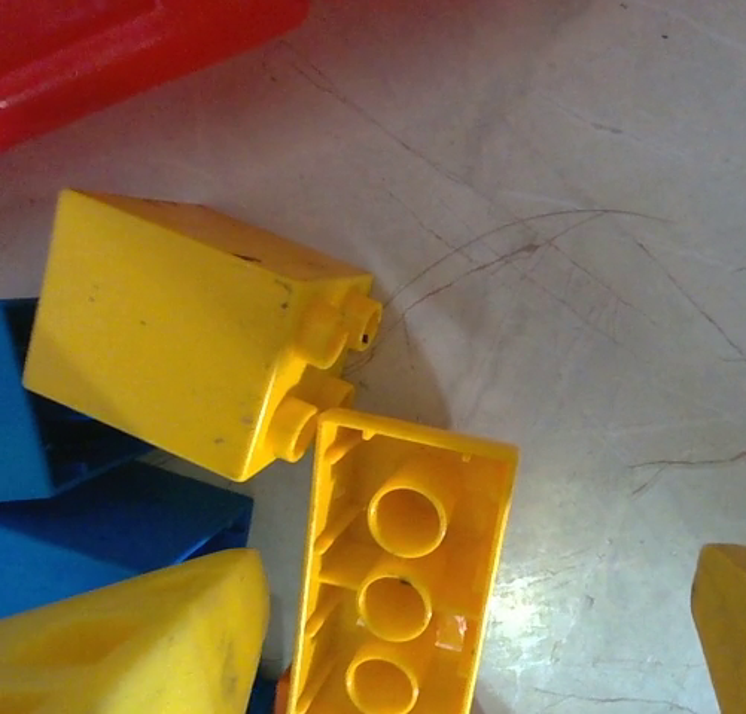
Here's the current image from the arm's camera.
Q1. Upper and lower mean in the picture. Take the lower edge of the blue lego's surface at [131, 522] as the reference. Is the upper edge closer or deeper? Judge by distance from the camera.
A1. deeper

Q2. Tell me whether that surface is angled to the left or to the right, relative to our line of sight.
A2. to the right

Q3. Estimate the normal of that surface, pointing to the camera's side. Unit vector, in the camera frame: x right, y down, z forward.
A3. (0.25, -0.94, -0.25)

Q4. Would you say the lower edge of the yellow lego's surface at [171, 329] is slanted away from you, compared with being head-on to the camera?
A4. yes

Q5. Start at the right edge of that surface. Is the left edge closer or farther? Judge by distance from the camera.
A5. farther

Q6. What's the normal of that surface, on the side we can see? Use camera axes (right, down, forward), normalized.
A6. (-0.31, 0.17, -0.93)

